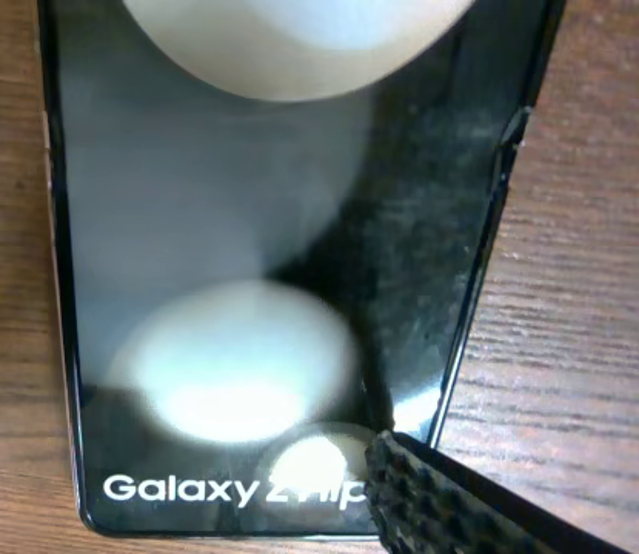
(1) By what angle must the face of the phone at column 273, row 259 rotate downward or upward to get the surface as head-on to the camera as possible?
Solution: turn it 20° upward
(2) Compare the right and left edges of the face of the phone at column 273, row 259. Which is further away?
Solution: the right edge
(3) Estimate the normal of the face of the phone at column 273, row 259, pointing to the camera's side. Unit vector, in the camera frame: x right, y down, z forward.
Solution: x=0.27, y=0.36, z=-0.89
